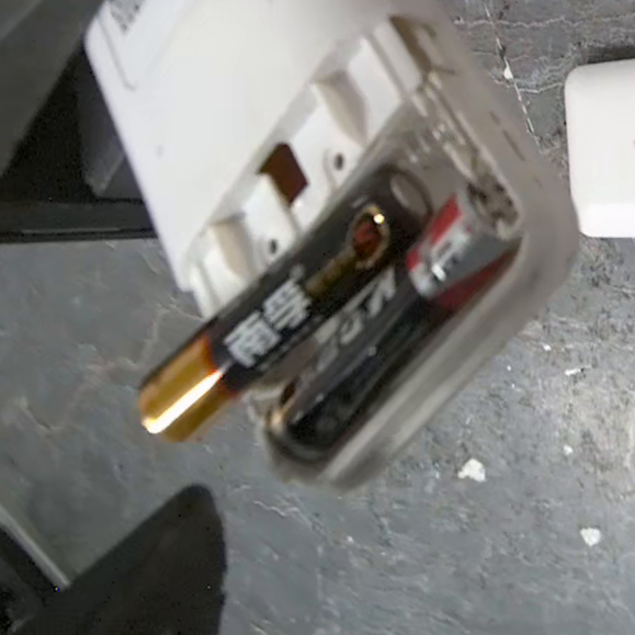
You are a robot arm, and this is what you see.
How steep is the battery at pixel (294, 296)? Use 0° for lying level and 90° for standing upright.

19°

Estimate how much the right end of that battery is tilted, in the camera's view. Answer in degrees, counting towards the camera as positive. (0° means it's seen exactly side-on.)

30

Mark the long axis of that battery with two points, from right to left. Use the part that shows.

(419, 186) and (144, 427)

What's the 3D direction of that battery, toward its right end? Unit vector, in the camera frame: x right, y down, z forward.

[0.68, -0.56, -0.48]

